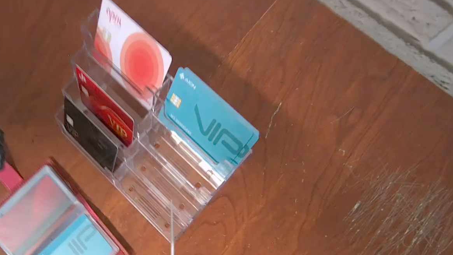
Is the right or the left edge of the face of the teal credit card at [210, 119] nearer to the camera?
Right
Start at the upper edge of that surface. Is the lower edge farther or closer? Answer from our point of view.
Farther
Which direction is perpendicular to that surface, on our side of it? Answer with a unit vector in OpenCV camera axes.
[-0.41, 0.28, -0.87]
